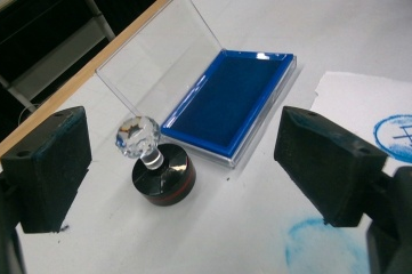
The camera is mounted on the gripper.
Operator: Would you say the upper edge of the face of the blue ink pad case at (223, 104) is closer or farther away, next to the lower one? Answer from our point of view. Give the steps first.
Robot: Normal (right, down, forward): x=-0.25, y=-0.61, z=-0.75
Result: farther away
